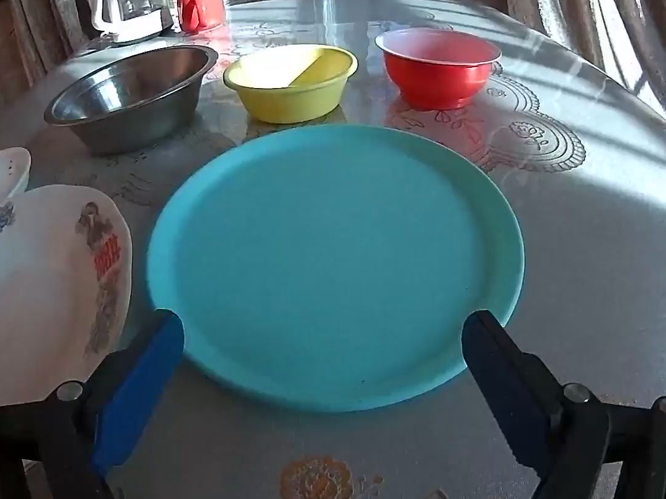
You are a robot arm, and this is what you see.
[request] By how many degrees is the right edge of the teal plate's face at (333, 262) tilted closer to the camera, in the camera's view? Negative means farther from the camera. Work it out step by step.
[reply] Normal (right, down, forward): x=-0.04, y=-0.67, z=-0.74
Result: 3
